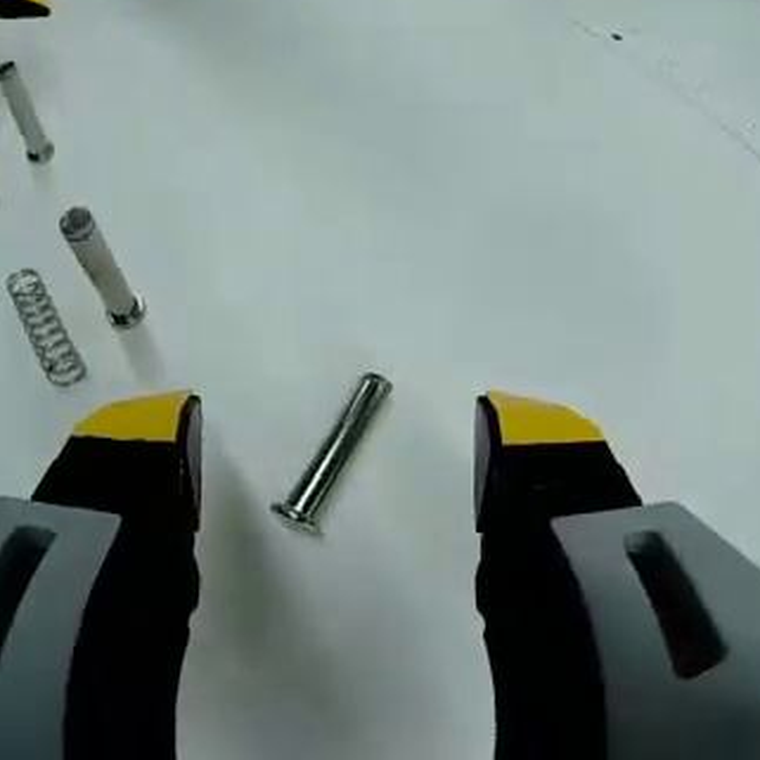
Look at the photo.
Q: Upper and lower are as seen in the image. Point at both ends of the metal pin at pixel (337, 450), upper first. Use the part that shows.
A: (380, 375) and (291, 522)
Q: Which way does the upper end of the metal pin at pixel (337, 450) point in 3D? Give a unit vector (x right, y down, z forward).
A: (0.44, -0.83, 0.35)
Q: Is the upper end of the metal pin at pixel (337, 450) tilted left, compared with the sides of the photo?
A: No.
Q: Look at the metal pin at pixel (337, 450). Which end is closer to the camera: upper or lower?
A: The lower end.
